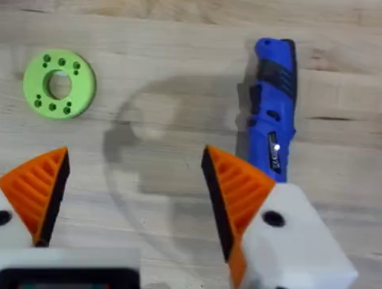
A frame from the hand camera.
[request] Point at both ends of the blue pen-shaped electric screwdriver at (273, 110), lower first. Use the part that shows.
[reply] (266, 180) and (279, 36)
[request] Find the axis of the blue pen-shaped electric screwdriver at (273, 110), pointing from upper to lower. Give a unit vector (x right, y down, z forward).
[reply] (-0.08, 1.00, 0.05)
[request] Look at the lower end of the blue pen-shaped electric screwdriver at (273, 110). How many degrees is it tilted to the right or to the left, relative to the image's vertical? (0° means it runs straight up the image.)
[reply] to the left by 5 degrees
